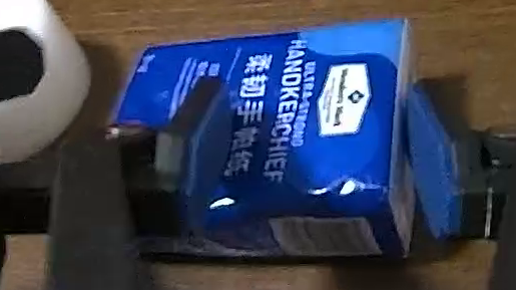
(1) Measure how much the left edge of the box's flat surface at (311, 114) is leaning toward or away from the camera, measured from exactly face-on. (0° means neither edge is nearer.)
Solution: 19° away from the camera
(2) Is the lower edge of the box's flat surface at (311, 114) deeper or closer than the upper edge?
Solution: closer
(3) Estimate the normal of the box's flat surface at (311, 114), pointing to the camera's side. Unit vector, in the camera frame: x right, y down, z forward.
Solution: (-0.32, -0.52, -0.79)
